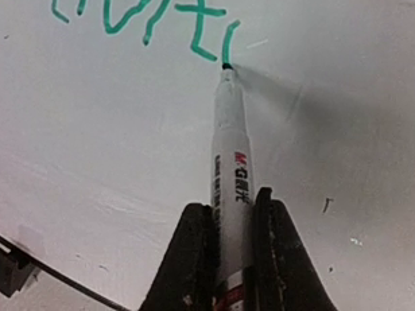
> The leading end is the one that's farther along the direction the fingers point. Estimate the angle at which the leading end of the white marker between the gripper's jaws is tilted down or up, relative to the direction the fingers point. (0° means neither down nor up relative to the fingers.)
down by 10°
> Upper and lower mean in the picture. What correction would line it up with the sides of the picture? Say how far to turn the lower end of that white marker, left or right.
turn it left by 1°
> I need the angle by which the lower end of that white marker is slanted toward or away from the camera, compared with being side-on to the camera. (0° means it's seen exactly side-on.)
toward the camera by 54°
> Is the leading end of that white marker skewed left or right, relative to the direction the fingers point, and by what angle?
left by 1°
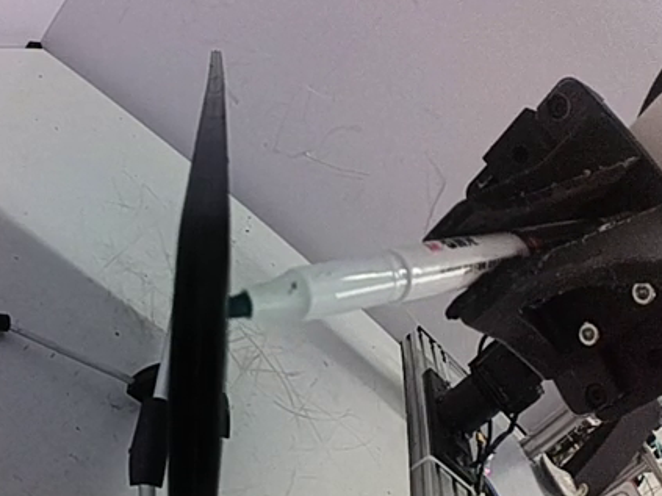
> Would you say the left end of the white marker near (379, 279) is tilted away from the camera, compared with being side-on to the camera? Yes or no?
no
